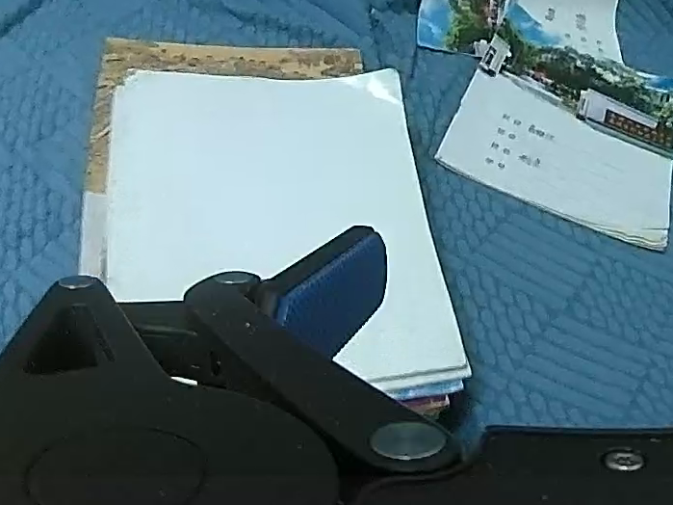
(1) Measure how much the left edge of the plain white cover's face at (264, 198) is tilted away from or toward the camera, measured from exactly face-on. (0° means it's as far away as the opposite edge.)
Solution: 3 deg toward
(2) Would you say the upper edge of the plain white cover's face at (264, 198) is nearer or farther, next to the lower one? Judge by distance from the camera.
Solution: farther
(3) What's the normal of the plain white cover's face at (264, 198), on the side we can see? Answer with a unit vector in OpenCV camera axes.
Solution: x=0.11, y=-0.53, z=-0.84
